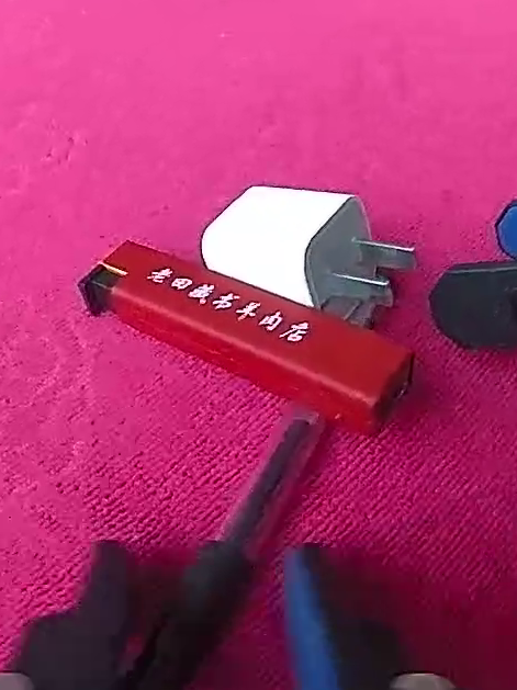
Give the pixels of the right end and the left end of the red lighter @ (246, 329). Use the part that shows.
(400, 402) and (91, 259)
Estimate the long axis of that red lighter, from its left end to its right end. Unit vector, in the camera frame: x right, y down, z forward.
(0.80, 0.38, -0.46)
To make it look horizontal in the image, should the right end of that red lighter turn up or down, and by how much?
Turn it 25 degrees up.
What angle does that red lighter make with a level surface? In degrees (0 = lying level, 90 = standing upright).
9 degrees.
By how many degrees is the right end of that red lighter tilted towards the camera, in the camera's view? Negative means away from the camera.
31
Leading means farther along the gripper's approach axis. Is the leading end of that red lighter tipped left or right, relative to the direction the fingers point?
Left.
